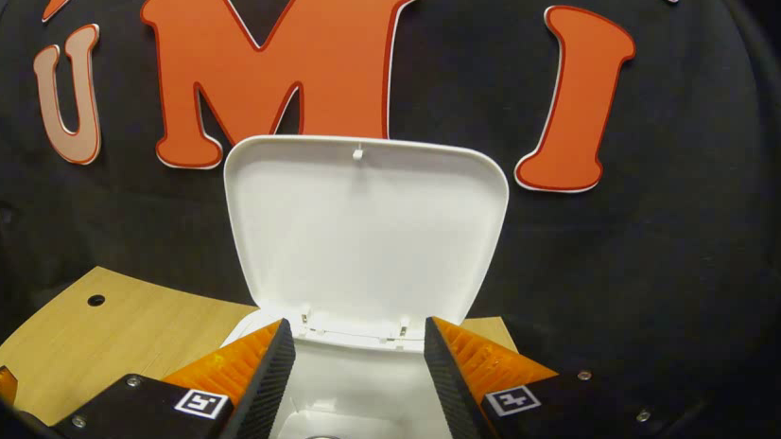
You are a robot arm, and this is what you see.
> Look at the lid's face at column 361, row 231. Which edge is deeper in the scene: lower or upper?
lower
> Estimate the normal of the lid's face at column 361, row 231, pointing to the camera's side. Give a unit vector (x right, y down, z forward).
[-0.05, 0.53, -0.85]
